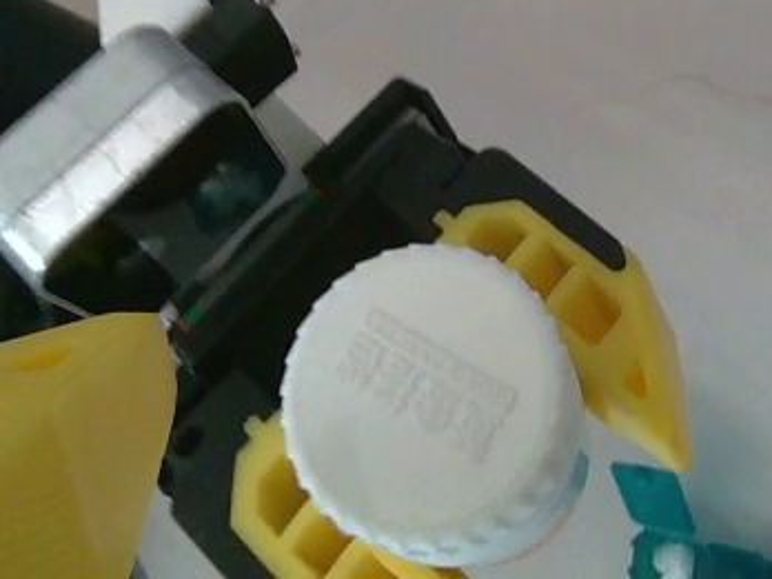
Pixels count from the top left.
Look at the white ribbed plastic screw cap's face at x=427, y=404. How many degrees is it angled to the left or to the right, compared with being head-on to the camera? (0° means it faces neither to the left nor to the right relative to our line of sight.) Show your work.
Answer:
Normal (right, down, forward): [-0.23, -0.20, -0.95]
Result: Left by 11 deg
